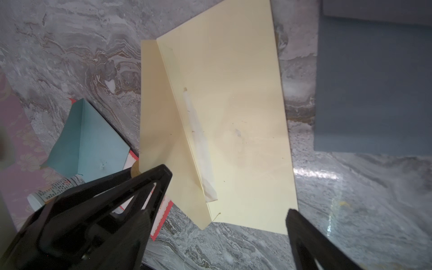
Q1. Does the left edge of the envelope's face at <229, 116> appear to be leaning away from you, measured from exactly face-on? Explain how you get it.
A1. Normal (right, down, forward): (-0.41, 0.36, -0.84)
Result: Yes.

